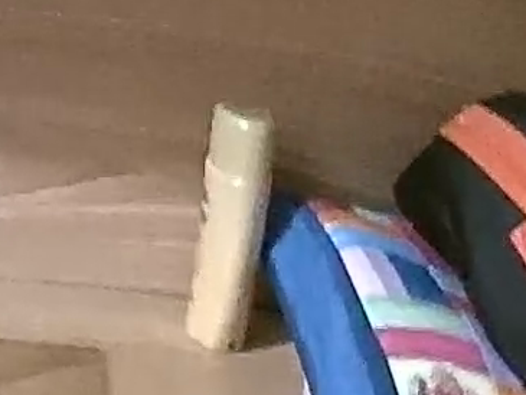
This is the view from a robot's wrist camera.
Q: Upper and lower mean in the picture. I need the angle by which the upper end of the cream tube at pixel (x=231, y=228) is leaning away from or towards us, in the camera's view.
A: towards by 20°
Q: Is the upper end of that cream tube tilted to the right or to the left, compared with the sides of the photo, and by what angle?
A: right by 7°
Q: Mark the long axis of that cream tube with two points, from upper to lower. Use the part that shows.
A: (x=243, y=108) and (x=215, y=348)
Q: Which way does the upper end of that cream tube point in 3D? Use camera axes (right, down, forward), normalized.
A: (0.15, -0.94, -0.31)
